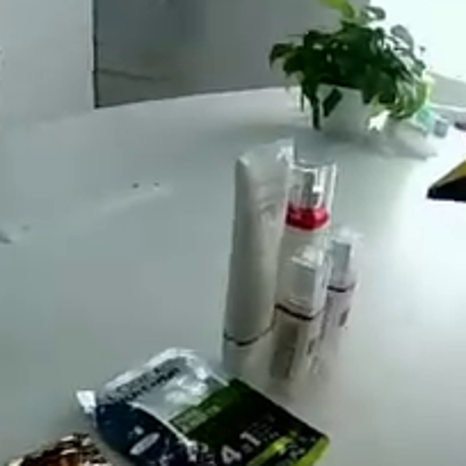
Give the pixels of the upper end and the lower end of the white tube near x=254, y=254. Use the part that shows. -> x=265, y=137 and x=239, y=370
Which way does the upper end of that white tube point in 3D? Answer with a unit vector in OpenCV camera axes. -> x=0.08, y=-0.91, z=-0.41
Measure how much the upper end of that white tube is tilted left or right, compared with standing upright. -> 0°
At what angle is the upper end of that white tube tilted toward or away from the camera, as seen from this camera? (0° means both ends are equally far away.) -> toward by 28°
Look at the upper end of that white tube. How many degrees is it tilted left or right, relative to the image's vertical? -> right by 6°
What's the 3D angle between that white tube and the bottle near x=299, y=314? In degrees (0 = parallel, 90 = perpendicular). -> 4°
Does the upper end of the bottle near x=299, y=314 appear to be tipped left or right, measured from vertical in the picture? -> right
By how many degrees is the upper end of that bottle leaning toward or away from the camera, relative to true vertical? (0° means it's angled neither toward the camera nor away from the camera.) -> away by 5°
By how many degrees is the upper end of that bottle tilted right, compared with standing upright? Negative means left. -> -2
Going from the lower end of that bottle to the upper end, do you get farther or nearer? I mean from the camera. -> nearer
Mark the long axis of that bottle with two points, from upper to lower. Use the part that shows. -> x=309, y=246 and x=287, y=381
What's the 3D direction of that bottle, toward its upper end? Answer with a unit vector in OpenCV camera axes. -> x=0.06, y=-0.94, z=-0.35
